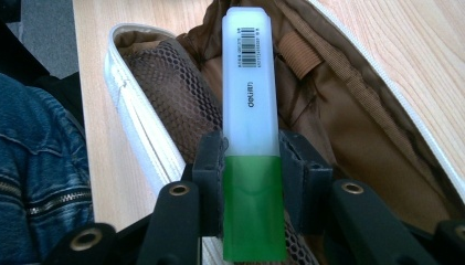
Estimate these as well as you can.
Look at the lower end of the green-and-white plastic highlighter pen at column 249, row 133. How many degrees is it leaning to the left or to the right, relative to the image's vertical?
3° right

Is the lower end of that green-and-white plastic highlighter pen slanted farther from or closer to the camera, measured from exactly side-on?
closer

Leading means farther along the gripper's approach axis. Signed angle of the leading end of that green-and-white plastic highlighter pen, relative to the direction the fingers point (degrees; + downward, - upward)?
-55

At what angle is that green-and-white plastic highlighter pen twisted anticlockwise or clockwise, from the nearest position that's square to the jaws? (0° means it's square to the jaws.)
2° anticlockwise

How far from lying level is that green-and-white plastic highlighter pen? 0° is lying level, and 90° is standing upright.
0°

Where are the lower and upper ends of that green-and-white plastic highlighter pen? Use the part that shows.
column 256, row 261 and column 242, row 7

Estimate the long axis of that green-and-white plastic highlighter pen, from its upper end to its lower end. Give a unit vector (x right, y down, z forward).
[0.03, 0.96, -0.29]

